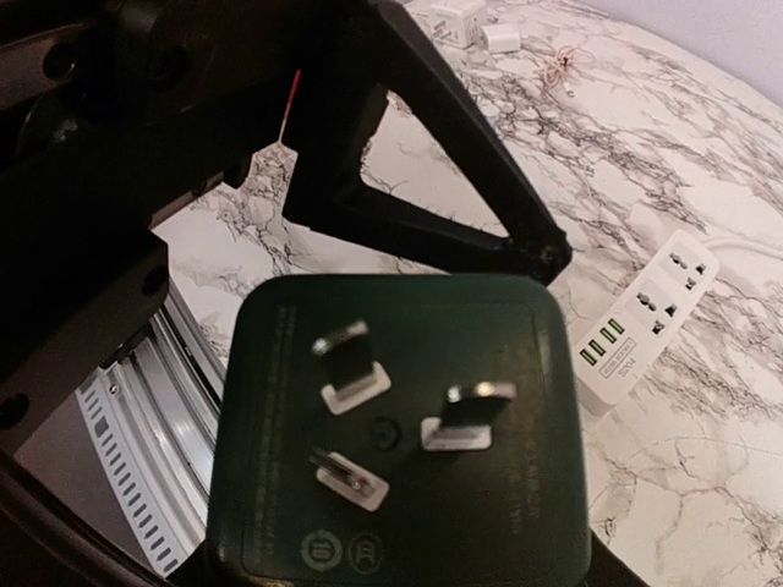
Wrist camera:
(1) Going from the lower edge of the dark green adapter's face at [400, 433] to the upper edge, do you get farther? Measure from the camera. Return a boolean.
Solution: True
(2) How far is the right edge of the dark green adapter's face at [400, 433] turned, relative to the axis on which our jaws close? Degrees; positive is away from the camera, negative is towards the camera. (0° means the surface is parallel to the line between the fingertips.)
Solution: -1
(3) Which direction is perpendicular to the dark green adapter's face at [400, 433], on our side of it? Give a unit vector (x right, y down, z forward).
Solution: x=-0.01, y=-0.51, z=-0.86
